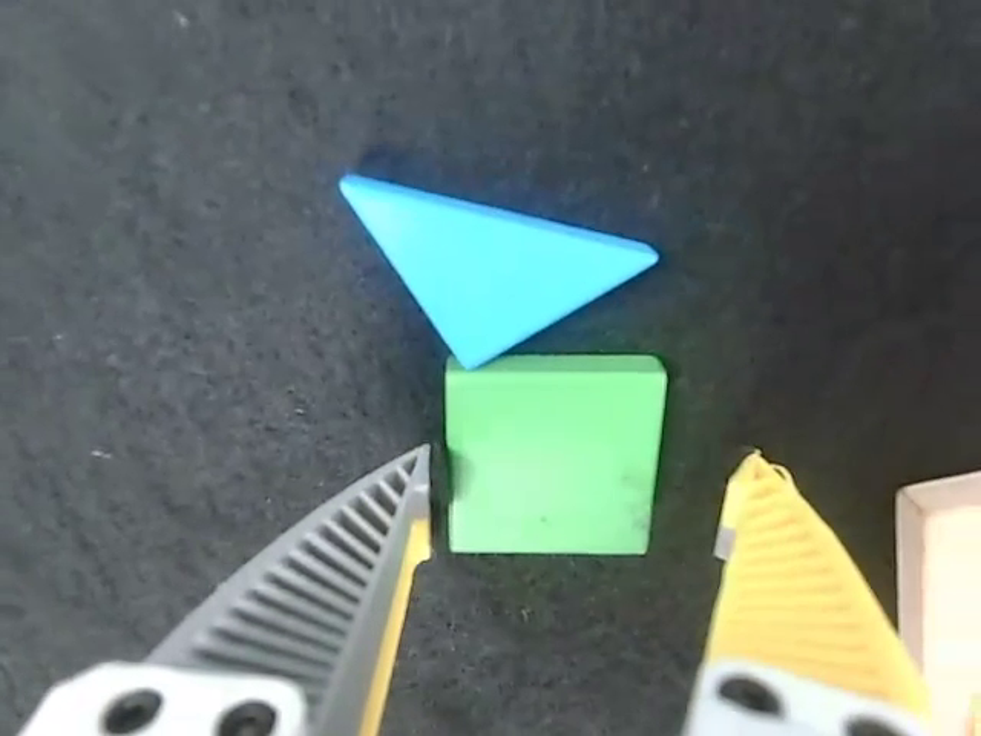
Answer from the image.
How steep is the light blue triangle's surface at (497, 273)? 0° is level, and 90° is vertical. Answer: 5 deg
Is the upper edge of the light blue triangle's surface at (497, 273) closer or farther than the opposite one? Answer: Closer
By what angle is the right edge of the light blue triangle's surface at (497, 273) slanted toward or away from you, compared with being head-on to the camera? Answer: Away by 1 deg
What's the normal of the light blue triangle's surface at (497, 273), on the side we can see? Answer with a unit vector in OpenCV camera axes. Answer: x=0.00, y=0.50, z=-0.87
